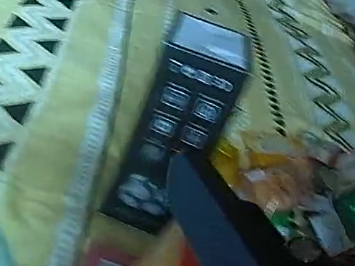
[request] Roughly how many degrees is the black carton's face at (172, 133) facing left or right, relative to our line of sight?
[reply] 7° left
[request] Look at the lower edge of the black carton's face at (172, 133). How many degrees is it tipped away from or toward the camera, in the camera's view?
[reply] 30° away
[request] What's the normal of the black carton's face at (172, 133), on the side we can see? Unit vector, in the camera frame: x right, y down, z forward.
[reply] x=-0.09, y=0.50, z=-0.86
